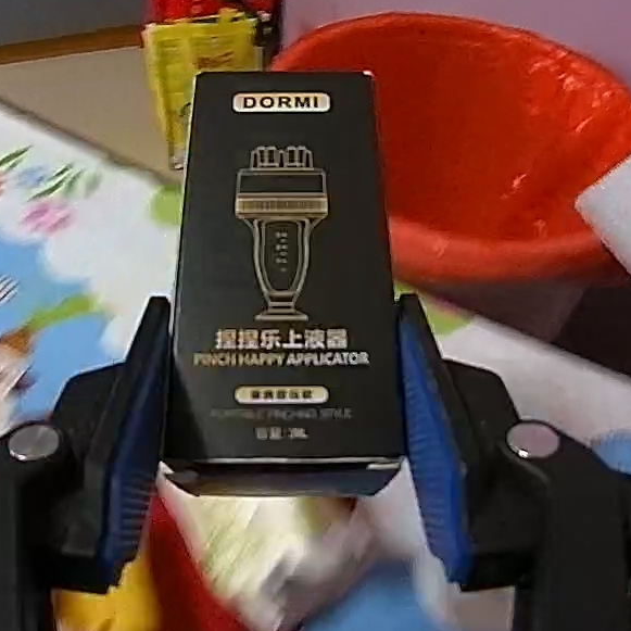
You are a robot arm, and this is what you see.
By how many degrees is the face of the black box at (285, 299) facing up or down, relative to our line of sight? Up by 26 degrees.
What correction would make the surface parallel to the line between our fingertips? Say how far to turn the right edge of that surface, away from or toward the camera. Turn it away from the camera by 2 degrees.
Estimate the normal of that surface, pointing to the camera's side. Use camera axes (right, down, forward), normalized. (0.02, -0.41, -0.91)
